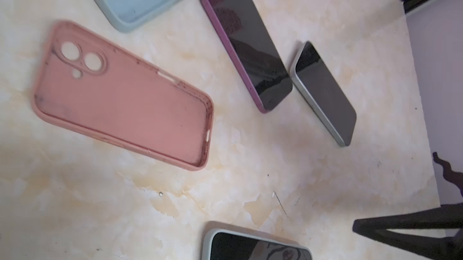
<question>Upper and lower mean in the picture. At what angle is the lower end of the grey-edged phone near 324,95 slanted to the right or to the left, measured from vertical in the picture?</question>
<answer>32 degrees right</answer>
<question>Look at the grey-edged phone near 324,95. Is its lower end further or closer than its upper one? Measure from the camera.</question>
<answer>further</answer>
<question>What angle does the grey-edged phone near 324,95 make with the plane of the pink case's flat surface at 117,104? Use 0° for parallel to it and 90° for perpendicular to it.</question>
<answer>2 degrees</answer>
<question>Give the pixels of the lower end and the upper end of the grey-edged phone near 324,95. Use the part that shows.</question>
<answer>353,143 and 296,49</answer>
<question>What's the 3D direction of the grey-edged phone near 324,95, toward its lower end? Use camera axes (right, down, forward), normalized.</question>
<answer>x=0.61, y=0.73, z=0.31</answer>
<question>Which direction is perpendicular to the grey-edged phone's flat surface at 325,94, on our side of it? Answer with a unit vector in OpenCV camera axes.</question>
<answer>x=0.68, y=-0.28, z=-0.68</answer>
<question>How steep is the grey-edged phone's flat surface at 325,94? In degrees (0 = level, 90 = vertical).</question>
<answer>2 degrees</answer>
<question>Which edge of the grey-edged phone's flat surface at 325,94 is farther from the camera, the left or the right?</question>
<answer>right</answer>
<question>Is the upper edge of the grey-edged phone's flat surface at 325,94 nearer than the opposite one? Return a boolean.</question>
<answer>false</answer>
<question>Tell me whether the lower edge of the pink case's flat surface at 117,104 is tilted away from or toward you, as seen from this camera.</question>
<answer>toward</answer>
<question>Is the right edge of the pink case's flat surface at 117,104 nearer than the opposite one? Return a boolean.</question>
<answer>false</answer>
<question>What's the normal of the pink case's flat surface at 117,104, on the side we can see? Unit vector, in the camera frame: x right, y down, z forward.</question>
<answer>x=0.67, y=-0.31, z=-0.67</answer>
